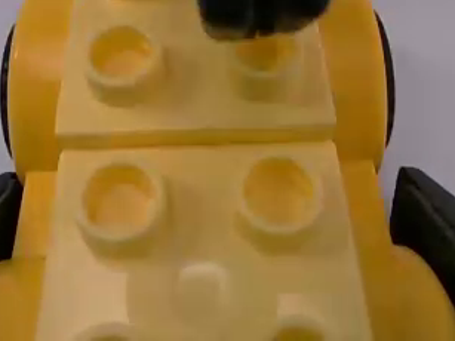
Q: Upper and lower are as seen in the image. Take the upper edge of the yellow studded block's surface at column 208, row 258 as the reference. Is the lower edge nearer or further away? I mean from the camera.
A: nearer
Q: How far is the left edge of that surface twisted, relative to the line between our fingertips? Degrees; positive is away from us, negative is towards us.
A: 4
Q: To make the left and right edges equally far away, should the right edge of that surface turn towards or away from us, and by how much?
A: turn it away from us by 5 deg
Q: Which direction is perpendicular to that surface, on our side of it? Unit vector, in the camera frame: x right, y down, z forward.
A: x=-0.05, y=-0.42, z=-0.91
